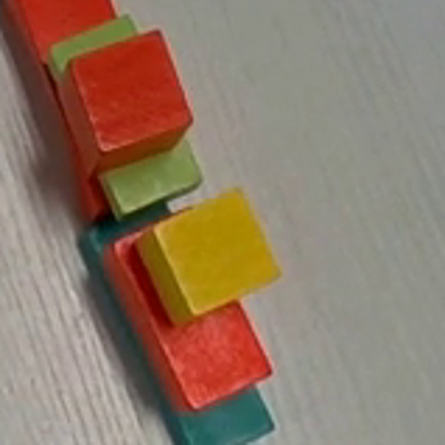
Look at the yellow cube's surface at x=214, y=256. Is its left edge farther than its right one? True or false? false
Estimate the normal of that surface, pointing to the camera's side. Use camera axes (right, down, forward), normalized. x=0.22, y=-0.18, z=-0.96
